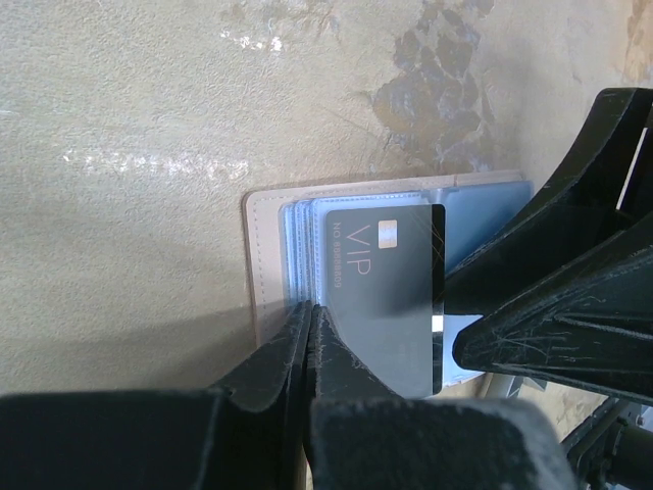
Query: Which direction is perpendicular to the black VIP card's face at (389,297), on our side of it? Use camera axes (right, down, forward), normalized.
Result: x=0.37, y=0.12, z=-0.92
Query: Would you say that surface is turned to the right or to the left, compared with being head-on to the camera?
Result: Right.
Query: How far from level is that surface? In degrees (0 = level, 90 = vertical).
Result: 16°.
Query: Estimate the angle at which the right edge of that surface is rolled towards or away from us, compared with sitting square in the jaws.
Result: Away by 22°.
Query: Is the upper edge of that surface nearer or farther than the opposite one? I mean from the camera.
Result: Nearer.
